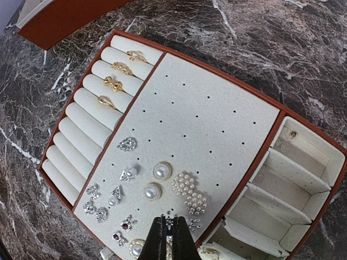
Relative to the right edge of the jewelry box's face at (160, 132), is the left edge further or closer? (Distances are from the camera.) further
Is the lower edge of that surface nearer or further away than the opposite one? nearer
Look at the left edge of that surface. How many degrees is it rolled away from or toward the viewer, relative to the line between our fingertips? away from the viewer by 16°
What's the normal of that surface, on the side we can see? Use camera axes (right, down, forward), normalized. x=-0.26, y=-0.17, z=-0.95
